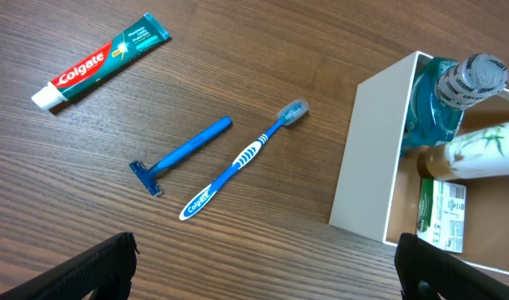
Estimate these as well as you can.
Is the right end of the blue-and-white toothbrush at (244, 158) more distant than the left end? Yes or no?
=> Yes.
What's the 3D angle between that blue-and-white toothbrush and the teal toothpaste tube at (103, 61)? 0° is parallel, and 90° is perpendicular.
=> 5°.
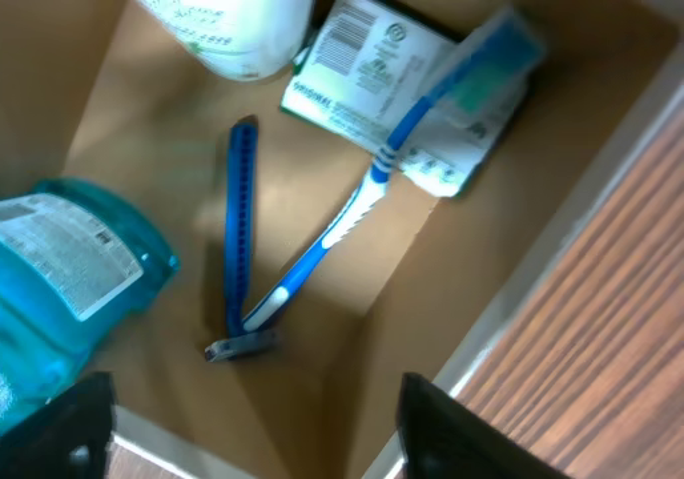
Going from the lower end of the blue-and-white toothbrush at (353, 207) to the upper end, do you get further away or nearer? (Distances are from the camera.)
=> Nearer.
